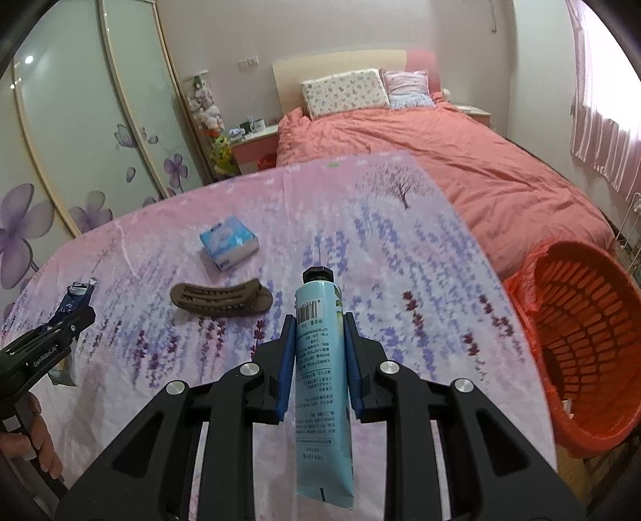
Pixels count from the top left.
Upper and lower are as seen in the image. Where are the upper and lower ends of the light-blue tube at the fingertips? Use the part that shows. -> (322, 266) and (324, 510)
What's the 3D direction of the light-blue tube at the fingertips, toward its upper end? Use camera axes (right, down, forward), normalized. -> [-0.01, -0.83, 0.56]
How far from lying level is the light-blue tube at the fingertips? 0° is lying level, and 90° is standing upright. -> 11°.
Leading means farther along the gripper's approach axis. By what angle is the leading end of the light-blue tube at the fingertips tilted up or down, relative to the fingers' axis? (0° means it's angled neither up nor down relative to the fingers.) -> 41° up.
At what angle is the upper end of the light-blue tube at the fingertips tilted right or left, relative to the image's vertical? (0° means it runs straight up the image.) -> 1° left.
